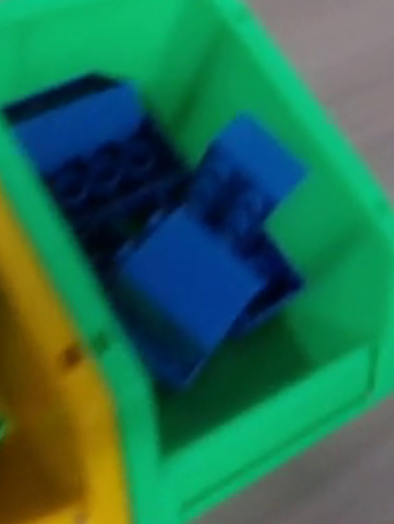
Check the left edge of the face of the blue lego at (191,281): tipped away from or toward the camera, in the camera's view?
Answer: Toward.
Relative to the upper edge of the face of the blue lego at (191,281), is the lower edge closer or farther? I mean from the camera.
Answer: Closer.
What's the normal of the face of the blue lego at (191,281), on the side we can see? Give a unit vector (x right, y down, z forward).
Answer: x=0.26, y=-0.38, z=-0.89
